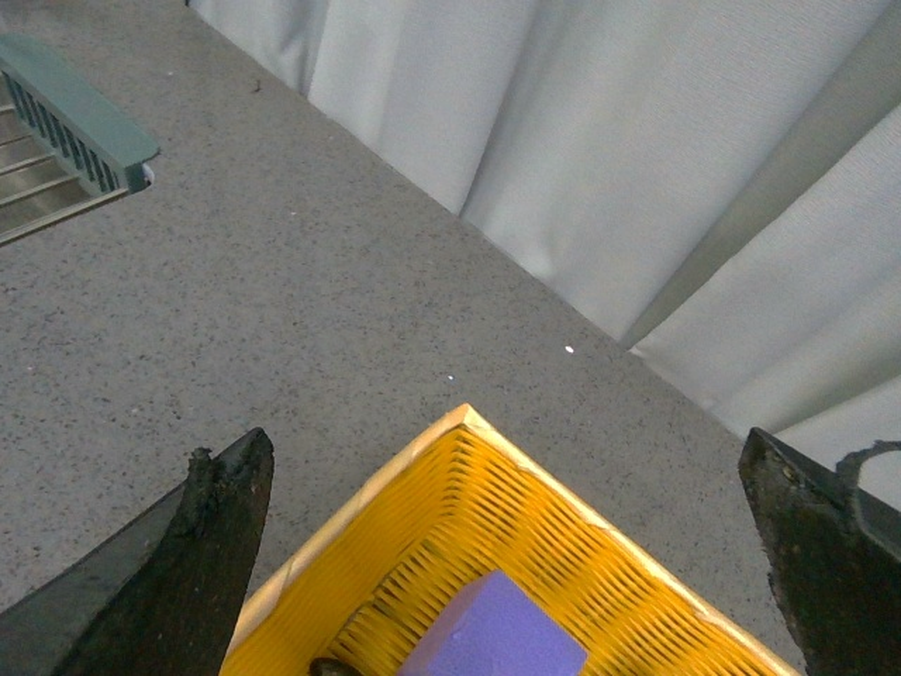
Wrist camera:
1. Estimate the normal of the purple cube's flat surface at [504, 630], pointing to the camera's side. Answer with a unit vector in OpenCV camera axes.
x=0.29, y=-0.51, z=-0.81
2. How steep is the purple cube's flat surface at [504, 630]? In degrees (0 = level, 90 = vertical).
5 deg
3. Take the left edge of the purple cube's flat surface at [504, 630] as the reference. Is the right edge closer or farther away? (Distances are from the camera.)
Farther away
